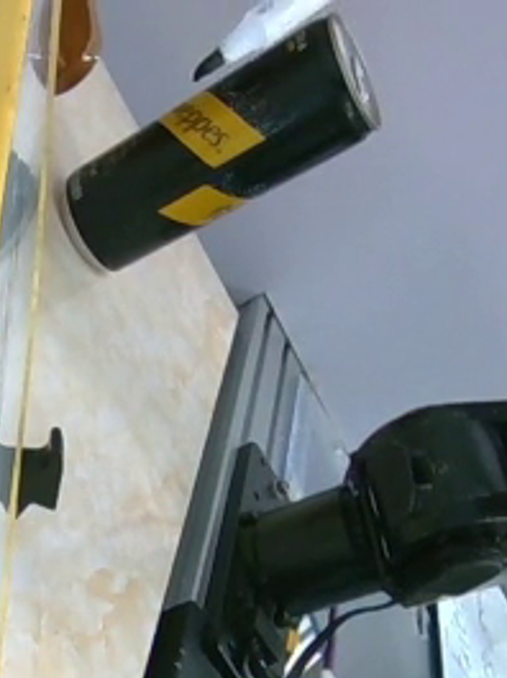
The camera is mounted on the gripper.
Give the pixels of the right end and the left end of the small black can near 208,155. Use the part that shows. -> 363,63 and 71,236
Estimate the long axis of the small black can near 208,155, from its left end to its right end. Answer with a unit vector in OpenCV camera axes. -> (0.88, -0.39, -0.27)
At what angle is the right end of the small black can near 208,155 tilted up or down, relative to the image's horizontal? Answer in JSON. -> {"direction": "up", "degrees": 31}
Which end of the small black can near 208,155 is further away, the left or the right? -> left
